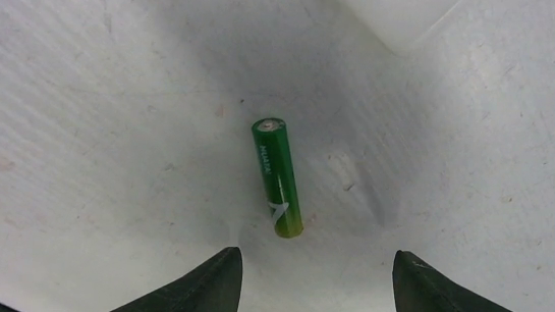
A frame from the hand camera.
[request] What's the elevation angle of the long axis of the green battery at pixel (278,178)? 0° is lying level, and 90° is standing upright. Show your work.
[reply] Ends: upper (266,118); lower (291,237)
Axis, lower to upper (right, down, forward): x=-0.17, y=-0.82, z=-0.55
Up: x=-0.01, y=0.54, z=-0.84
Result: 1°
